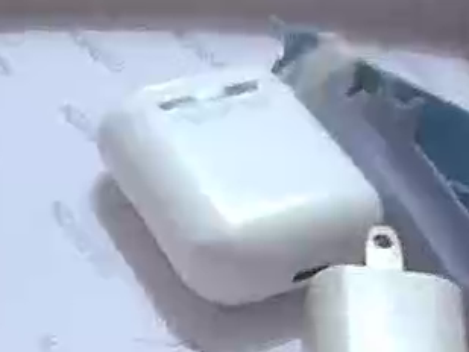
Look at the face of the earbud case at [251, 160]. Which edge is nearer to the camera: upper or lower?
lower
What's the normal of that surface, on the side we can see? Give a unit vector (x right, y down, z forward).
[0.07, -0.71, -0.70]
